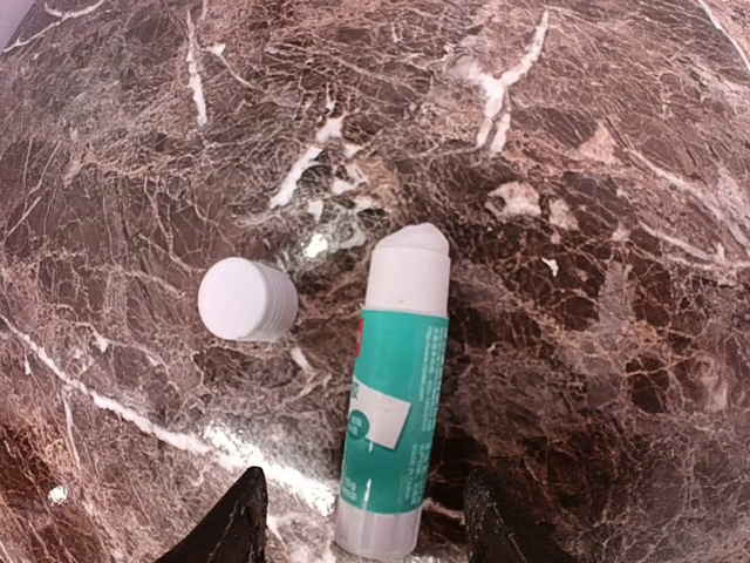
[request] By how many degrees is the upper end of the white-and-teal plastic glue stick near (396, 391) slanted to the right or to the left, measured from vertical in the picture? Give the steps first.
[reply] Ends: upper (420, 223); lower (365, 557)
Result: 9° to the right.
